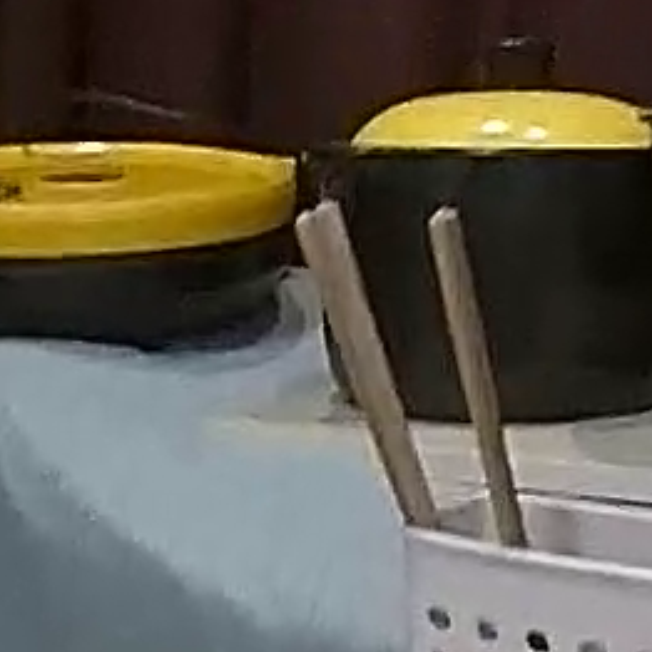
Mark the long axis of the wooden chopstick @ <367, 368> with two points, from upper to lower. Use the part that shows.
<313, 203> and <426, 532>
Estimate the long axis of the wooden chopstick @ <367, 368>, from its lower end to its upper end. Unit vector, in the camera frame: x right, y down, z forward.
x=-0.34, y=-0.92, z=-0.18
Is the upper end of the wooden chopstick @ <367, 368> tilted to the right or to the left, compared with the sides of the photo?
Left
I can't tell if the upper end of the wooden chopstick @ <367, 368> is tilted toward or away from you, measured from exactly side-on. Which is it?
Toward
